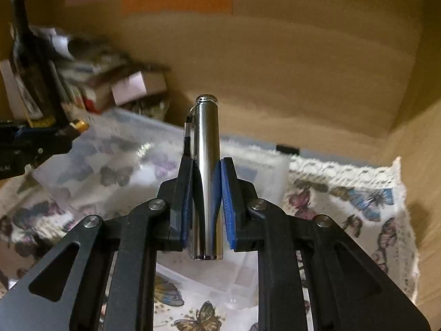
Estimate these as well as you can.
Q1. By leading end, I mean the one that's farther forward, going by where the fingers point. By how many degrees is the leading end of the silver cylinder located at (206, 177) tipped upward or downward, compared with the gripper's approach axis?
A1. 32° up

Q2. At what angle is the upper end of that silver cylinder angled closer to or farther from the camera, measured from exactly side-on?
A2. 30° farther

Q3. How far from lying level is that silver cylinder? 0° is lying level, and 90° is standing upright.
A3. 14°

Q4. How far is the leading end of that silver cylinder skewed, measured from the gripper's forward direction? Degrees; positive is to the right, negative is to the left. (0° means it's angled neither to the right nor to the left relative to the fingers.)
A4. 0

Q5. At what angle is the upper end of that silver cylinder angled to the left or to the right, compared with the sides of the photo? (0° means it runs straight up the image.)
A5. 1° left

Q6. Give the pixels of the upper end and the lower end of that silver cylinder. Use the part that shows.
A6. (205, 94) and (207, 260)

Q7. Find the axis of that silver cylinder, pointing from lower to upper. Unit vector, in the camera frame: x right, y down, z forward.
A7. (-0.05, -0.88, 0.47)

